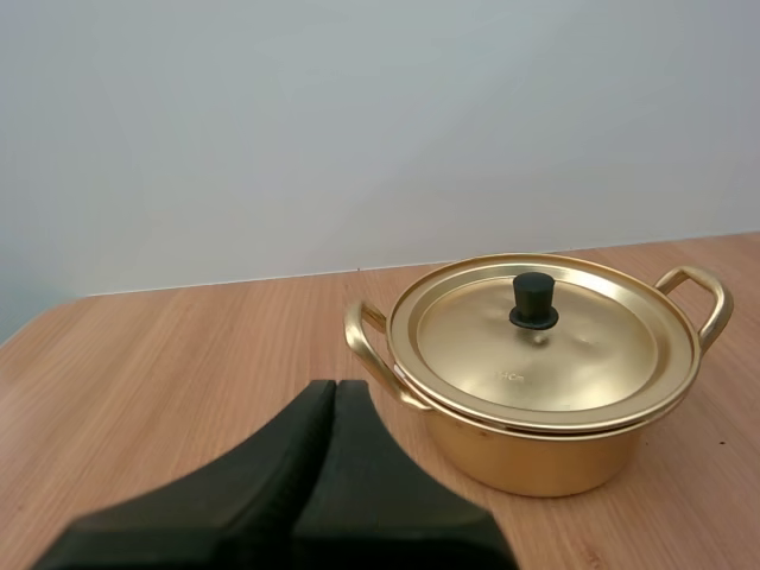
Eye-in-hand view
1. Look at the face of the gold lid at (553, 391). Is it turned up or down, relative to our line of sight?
Up
